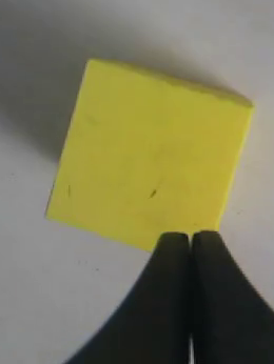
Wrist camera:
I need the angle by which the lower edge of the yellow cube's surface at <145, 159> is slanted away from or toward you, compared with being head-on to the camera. 5 deg away
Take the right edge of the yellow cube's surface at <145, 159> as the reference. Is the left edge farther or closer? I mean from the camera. Farther
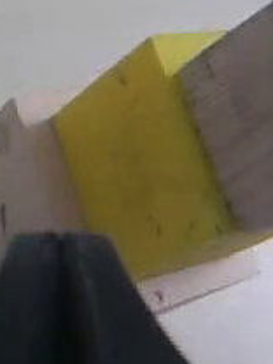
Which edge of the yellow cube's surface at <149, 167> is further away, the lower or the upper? Lower
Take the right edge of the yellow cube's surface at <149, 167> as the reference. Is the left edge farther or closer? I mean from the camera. Farther
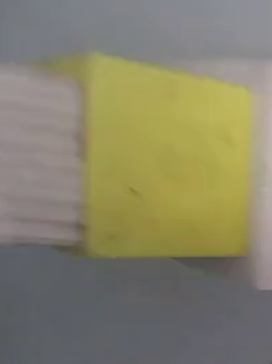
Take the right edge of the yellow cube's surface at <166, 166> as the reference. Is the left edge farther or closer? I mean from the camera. Closer
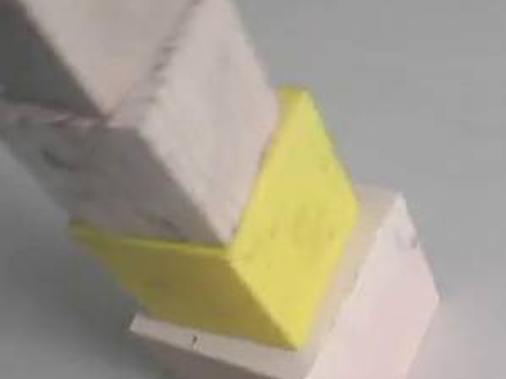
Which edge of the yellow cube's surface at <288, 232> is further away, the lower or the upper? Lower
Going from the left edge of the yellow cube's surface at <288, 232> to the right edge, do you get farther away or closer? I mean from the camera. Farther away
